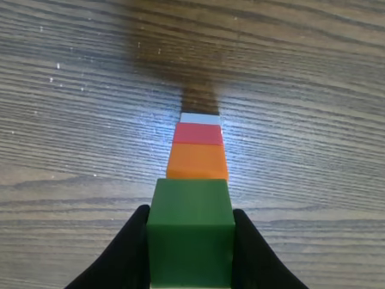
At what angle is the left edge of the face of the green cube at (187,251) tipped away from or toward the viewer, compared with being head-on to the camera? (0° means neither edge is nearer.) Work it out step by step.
Normal (right, down, forward): x=0.01, y=0.22, z=-0.98
Result: 0°.

